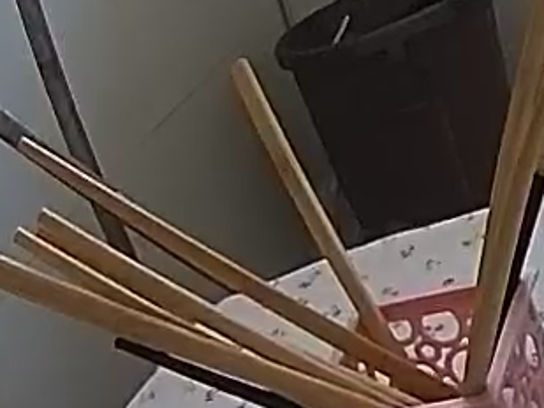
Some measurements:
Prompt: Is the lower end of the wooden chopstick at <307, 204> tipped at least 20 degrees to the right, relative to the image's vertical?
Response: yes

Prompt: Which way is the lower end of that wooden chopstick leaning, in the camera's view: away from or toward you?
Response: toward me

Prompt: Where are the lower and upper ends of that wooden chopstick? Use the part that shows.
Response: <389, 347> and <234, 59>

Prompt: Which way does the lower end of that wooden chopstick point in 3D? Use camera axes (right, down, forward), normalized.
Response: (0.48, 0.81, -0.33)

